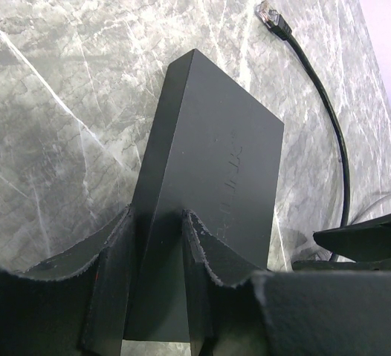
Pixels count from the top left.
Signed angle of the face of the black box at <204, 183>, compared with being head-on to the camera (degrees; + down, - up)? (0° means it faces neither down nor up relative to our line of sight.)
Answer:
-5
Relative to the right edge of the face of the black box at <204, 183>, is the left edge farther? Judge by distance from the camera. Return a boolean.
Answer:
False
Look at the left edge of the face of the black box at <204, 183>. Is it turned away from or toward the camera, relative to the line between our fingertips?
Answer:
Toward the camera
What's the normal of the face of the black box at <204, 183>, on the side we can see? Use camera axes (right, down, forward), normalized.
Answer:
(0.67, -0.07, -0.74)
